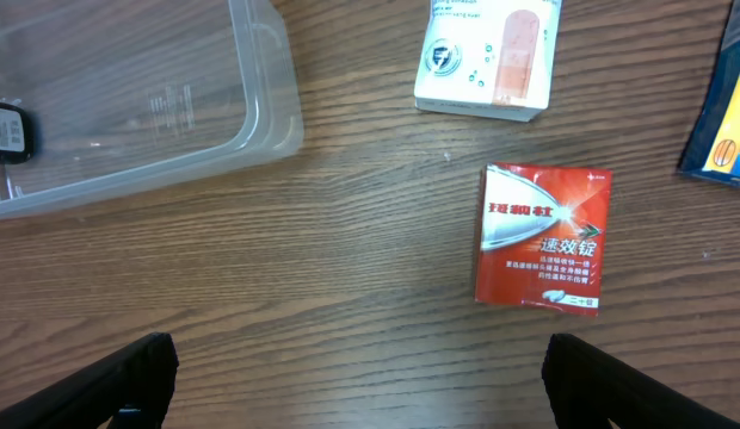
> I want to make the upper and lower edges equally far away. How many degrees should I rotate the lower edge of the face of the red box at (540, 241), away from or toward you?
Turn it toward me by 7 degrees
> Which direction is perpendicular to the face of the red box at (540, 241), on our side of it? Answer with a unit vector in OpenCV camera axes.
(-0.19, 0.06, -0.98)
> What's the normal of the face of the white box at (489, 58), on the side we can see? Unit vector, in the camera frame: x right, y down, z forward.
(-0.19, 0.13, -0.97)
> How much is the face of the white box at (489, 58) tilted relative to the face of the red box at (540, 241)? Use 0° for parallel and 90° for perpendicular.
4 degrees
